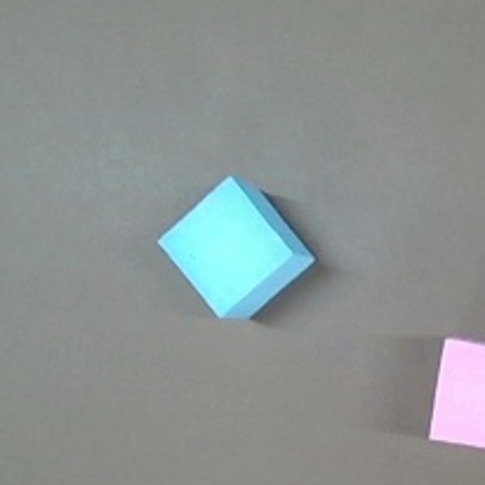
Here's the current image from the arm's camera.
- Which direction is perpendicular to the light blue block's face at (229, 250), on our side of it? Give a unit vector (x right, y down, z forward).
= x=-0.28, y=-0.06, z=-0.96
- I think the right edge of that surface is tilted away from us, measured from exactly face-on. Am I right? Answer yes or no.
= No
